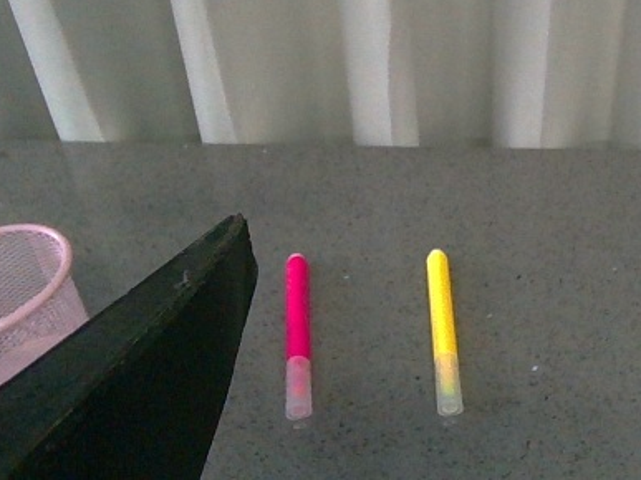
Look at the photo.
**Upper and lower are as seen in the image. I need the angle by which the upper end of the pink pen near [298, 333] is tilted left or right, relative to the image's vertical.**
0 deg

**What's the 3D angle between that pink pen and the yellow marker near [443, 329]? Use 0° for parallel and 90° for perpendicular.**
6 deg

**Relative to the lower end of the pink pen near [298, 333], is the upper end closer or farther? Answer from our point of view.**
Farther

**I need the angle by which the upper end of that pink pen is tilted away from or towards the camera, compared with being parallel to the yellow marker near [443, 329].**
Away from the camera by 1 deg

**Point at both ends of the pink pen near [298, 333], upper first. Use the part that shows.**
[298, 253] and [299, 419]

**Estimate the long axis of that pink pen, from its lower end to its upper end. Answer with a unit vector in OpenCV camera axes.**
(-0.04, -0.69, 0.73)

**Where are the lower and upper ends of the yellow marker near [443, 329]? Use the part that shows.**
[451, 415] and [435, 250]

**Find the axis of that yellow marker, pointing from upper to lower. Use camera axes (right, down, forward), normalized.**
(-0.06, 0.70, -0.71)

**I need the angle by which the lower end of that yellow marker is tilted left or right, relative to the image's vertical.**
Right by 6 deg

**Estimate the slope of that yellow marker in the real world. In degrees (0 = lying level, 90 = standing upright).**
4 deg

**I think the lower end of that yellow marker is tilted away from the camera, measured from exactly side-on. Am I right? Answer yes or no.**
No

